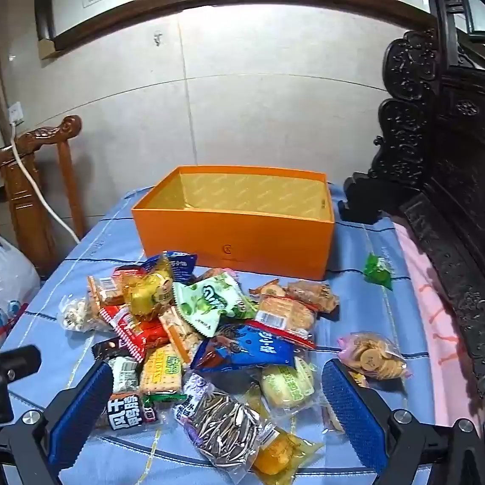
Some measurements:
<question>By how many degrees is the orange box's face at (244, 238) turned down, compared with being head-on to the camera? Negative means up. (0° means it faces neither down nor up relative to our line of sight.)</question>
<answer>35</answer>
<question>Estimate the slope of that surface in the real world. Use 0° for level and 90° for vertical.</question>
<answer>90 deg</answer>
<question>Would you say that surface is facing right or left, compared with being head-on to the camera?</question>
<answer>left</answer>
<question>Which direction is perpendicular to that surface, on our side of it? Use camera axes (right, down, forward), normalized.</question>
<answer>x=-0.20, y=0.58, z=-0.79</answer>
